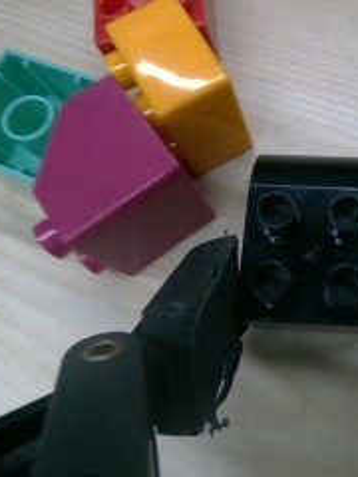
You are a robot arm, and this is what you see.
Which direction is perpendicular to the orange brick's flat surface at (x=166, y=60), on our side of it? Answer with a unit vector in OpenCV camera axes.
x=-0.32, y=-0.28, z=-0.91
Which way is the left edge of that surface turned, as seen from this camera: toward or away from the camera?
away
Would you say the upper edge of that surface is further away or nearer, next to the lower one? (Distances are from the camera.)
further away
